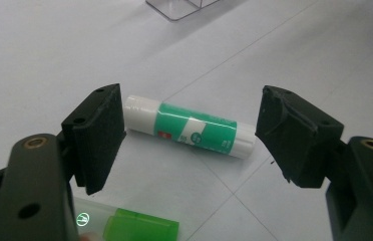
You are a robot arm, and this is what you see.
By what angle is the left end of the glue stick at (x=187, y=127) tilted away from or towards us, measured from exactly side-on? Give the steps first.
Ends: left (x=123, y=110); right (x=253, y=144)
Axis, right to left (right, down, forward): (-0.97, -0.25, 0.06)
Result: 3° away from us
